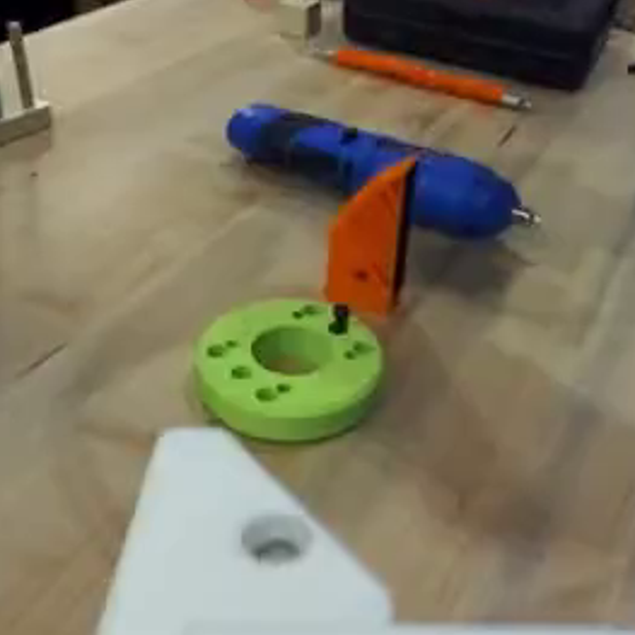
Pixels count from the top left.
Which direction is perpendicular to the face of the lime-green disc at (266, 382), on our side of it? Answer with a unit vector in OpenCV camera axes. x=0.05, y=-0.80, z=-0.60
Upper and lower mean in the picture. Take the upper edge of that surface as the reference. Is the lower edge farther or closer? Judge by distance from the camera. Closer.
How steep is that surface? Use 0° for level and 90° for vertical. 1°.
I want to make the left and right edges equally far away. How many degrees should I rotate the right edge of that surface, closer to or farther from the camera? Turn it closer to the camera by 1°.
